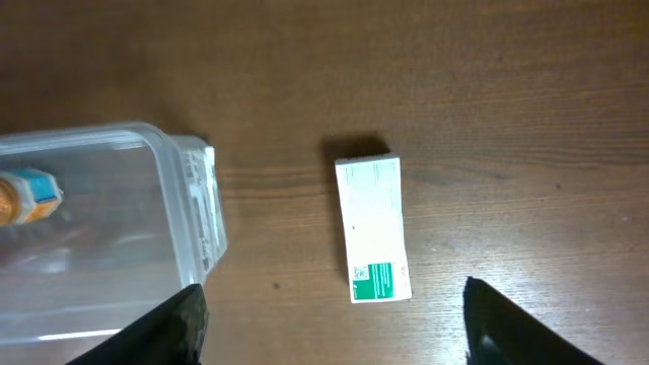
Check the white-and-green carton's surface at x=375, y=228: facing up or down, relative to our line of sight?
down
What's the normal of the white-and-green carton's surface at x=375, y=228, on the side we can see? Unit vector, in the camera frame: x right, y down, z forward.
x=-0.05, y=0.19, z=-0.98
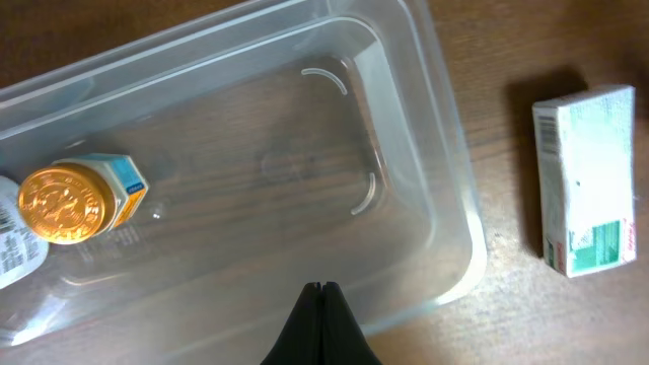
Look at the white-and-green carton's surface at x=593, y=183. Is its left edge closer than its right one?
yep
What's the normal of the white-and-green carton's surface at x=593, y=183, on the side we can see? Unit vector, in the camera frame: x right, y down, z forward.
x=0.09, y=0.23, z=-0.97
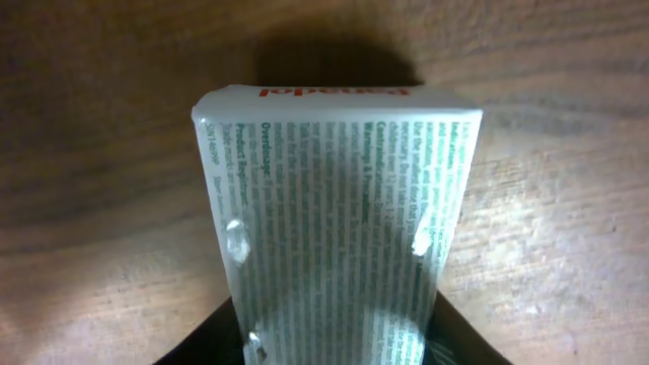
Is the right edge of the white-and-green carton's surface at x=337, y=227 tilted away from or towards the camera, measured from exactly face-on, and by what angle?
away from the camera by 3°
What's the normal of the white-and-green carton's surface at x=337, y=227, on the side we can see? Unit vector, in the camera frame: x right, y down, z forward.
x=0.01, y=0.40, z=-0.92
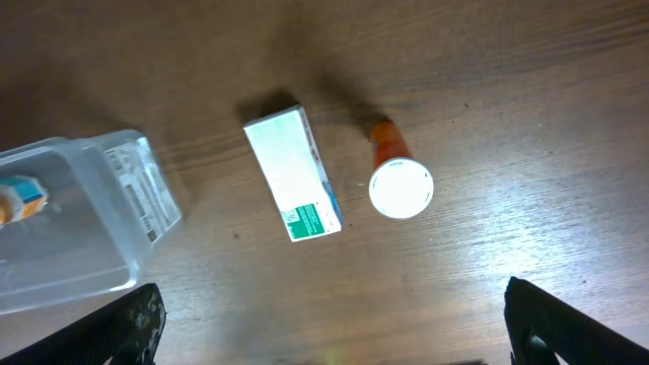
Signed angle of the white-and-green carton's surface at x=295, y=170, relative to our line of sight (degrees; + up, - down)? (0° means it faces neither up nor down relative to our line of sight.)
-19
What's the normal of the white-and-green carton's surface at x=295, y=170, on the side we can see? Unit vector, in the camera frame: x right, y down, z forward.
x=-0.09, y=0.35, z=-0.93
